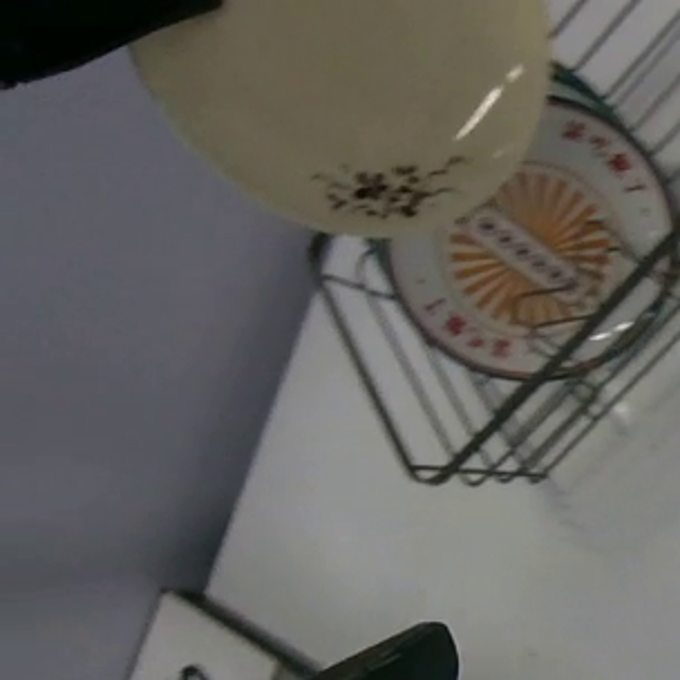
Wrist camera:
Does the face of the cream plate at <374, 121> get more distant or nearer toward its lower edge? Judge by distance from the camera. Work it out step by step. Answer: Normal (right, down, forward): [-0.13, 0.38, -0.92]
Result: more distant
